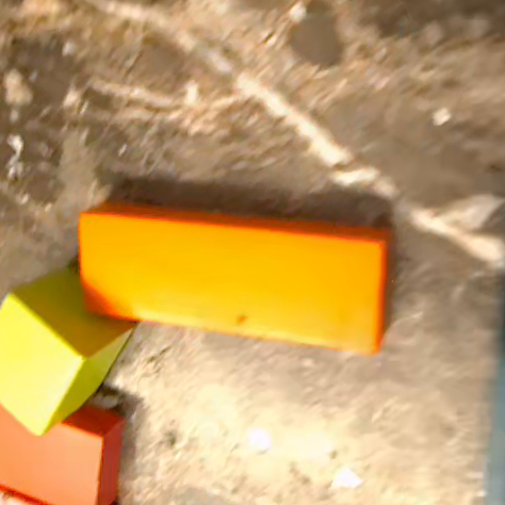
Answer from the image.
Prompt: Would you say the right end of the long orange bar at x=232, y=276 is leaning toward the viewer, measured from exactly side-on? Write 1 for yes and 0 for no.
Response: 1

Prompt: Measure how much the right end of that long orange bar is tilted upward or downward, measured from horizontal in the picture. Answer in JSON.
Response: {"direction": "down", "degrees": 7}

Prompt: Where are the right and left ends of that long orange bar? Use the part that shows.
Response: x=387, y=294 and x=75, y=258

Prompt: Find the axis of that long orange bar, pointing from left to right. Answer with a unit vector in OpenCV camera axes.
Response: (0.95, 0.09, -0.31)

